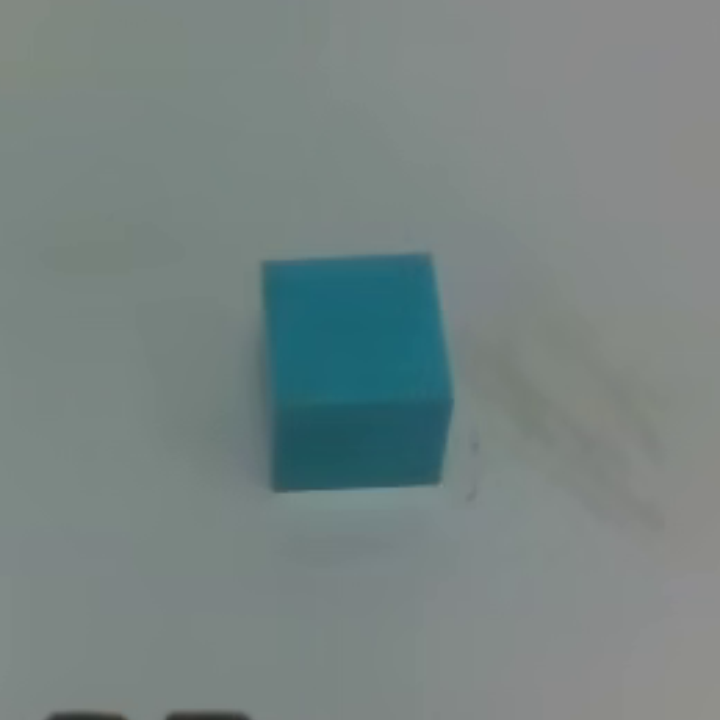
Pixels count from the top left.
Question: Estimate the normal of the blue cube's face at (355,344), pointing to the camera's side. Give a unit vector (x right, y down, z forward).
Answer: (0.03, -0.58, -0.82)

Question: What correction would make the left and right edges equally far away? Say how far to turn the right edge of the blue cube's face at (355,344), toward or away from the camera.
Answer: turn it 2 degrees toward the camera

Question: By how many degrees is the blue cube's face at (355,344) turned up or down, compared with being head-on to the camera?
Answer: 36 degrees up

